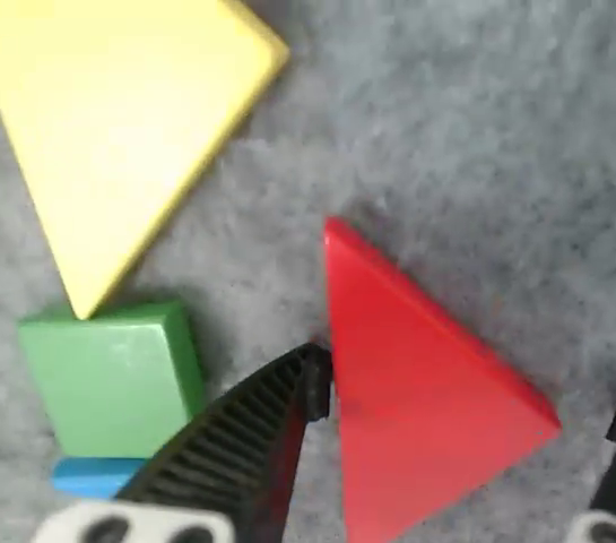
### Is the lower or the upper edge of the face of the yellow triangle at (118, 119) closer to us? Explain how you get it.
Normal (right, down, forward): [-0.19, 0.45, -0.87]
Result: Upper.

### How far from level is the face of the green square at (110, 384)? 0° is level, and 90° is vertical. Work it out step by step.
Normal (right, down, forward): [-0.18, 0.36, -0.92]
Up: [-0.16, 0.45, -0.88]
Result: 6°.

